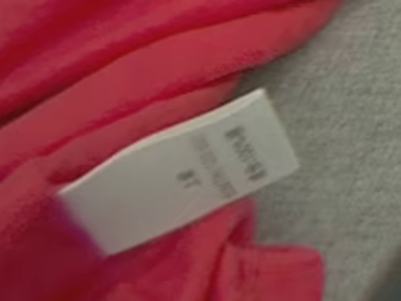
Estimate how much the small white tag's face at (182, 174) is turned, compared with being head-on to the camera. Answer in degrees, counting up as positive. -47
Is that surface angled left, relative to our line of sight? No.
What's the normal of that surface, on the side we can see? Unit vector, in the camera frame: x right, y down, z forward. [0.23, 0.70, -0.68]
